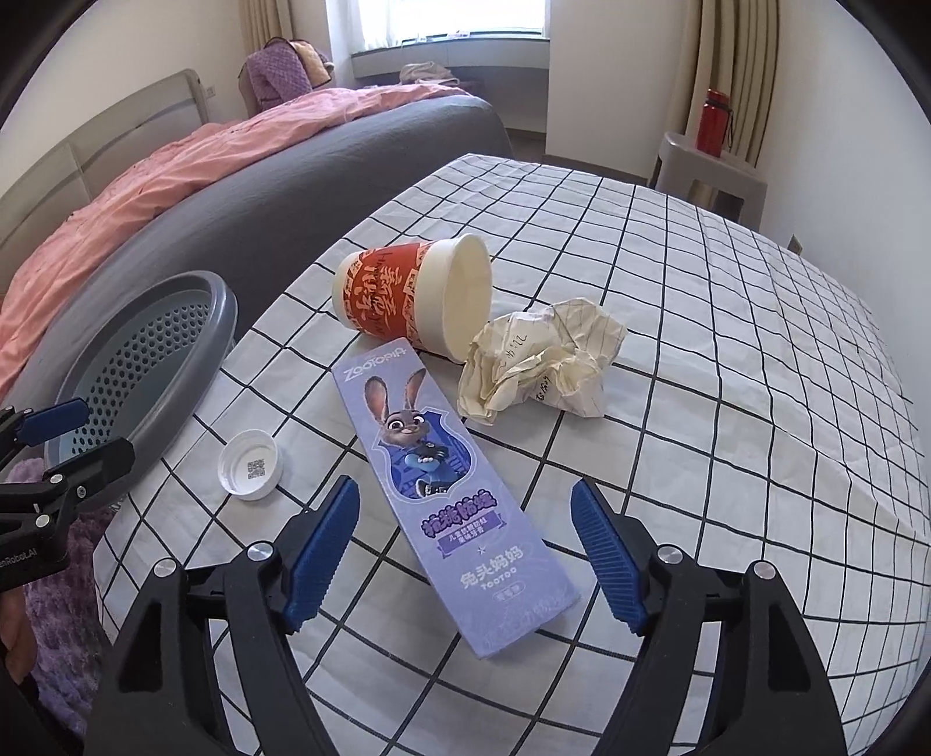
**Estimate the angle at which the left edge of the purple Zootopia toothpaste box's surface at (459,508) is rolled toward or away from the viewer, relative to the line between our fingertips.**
away by 2 degrees

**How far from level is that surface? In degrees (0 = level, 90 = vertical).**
0 degrees

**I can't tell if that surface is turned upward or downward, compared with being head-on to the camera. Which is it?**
up

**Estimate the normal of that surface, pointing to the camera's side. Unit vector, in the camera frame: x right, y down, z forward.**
[-0.03, -0.62, -0.78]

